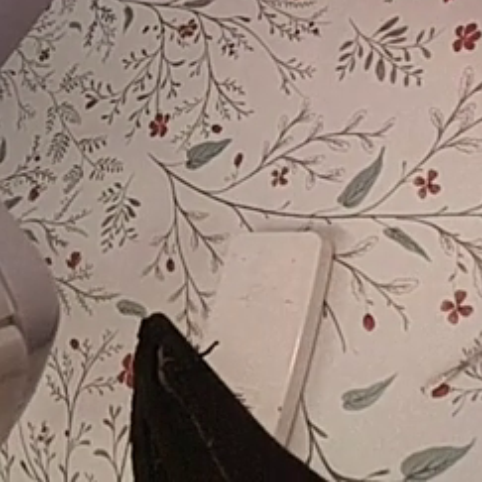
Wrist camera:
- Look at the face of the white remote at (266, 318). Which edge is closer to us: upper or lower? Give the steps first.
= Normal (right, down, forward): x=-0.48, y=-0.35, z=-0.81
Result: Lower.
